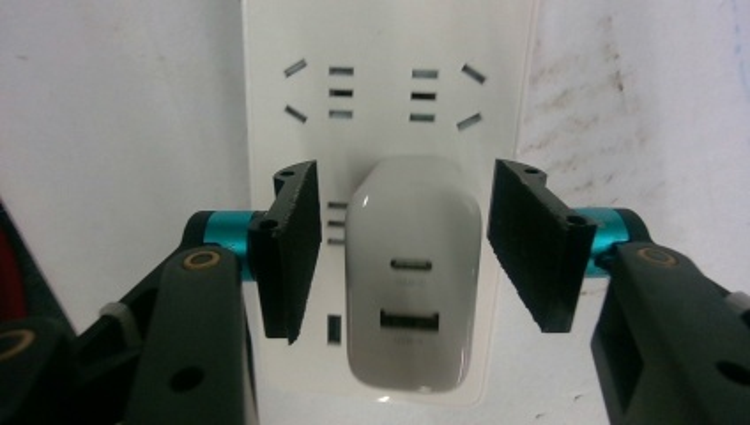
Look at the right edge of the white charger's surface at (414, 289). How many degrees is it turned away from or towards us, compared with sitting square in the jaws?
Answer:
towards by 4 degrees
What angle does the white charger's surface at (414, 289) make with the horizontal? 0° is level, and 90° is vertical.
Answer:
2 degrees
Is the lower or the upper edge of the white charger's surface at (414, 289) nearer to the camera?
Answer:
upper
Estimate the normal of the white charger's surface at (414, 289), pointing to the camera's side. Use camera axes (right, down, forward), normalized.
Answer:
[-0.06, 0.29, -0.96]
